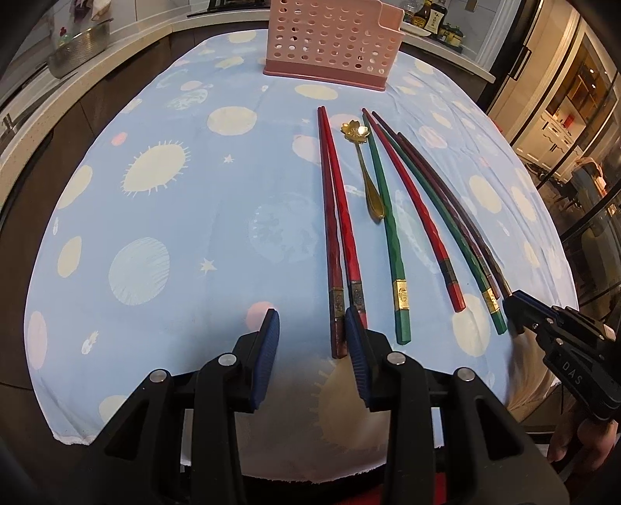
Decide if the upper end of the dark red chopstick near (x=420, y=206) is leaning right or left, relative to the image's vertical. left
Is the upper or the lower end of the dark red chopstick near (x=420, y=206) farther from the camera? upper
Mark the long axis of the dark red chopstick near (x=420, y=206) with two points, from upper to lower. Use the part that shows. (x=363, y=108) and (x=460, y=311)
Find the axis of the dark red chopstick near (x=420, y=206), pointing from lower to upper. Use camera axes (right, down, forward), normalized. x=-0.17, y=-0.88, z=0.44
